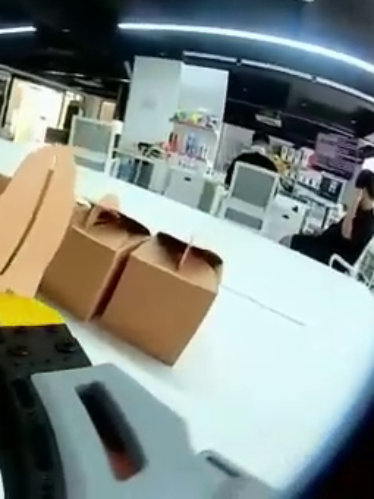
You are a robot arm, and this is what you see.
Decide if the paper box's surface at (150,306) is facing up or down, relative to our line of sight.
down
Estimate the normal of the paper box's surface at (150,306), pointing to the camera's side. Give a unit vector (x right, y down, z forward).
x=-0.12, y=0.24, z=-0.96
